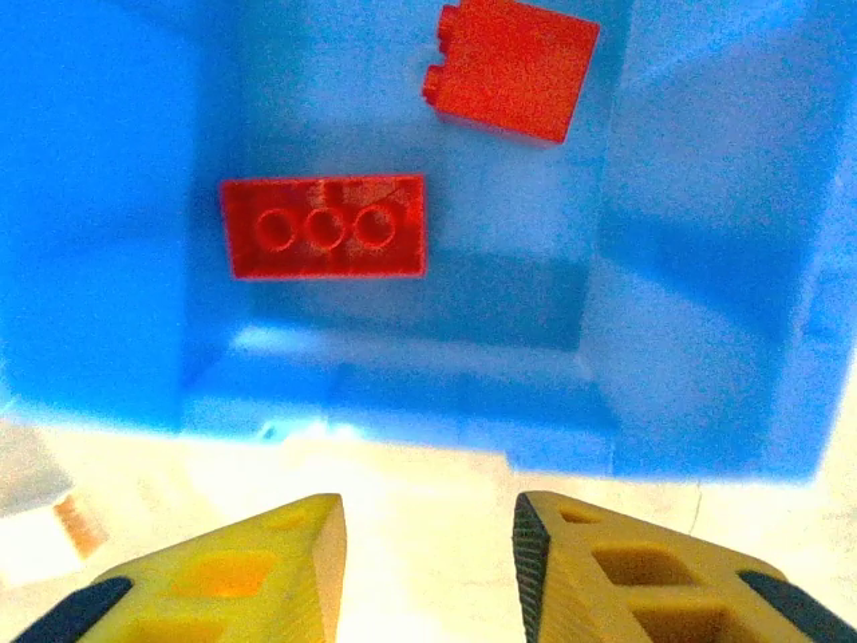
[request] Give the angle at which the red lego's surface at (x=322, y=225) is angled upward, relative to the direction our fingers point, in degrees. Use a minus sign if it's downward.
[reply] 10
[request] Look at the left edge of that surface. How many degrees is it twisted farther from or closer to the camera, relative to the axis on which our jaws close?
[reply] farther by 2 degrees
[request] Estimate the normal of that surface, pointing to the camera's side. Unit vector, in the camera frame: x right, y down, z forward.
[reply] [-0.04, 0.28, -0.96]
